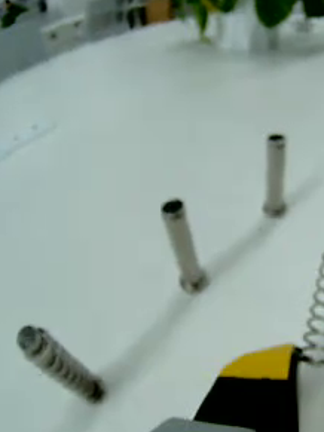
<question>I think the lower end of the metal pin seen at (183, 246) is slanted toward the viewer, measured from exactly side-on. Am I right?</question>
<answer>no</answer>
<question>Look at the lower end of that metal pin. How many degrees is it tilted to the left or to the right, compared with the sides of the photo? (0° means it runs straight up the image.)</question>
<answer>17° right</answer>
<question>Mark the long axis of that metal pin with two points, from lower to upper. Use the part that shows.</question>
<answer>(197, 291) and (170, 200)</answer>
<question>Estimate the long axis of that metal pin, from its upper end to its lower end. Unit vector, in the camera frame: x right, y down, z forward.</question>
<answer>x=0.22, y=0.72, z=0.65</answer>
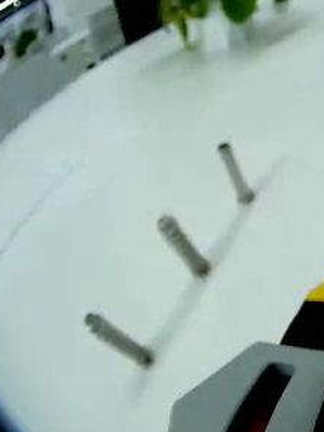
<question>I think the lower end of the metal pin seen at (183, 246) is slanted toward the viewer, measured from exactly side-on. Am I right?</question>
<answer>no</answer>
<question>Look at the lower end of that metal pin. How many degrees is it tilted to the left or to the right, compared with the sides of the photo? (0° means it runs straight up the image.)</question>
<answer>38° right</answer>
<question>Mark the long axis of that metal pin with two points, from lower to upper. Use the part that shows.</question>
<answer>(206, 274) and (161, 217)</answer>
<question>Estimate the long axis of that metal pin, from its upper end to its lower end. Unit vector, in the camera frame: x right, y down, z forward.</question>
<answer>x=0.49, y=0.66, z=0.57</answer>
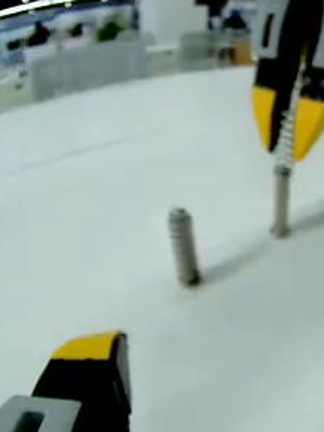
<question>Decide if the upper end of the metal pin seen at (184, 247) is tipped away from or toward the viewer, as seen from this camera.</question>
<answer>toward</answer>
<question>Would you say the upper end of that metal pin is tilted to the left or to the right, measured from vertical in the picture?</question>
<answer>left</answer>
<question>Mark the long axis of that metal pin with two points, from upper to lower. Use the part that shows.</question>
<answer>(178, 208) and (190, 286)</answer>
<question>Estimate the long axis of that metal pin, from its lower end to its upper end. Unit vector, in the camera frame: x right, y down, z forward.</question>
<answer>x=-0.13, y=-0.82, z=-0.55</answer>
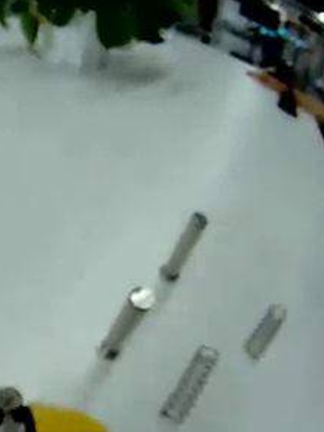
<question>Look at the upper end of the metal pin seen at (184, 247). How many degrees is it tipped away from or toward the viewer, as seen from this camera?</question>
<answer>40° toward</answer>
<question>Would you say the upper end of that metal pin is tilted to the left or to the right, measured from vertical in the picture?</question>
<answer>right</answer>
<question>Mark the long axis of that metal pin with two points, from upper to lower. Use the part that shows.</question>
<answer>(202, 214) and (166, 279)</answer>
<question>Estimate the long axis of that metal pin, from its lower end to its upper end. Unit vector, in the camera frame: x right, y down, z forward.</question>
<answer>x=0.33, y=-0.73, z=-0.60</answer>
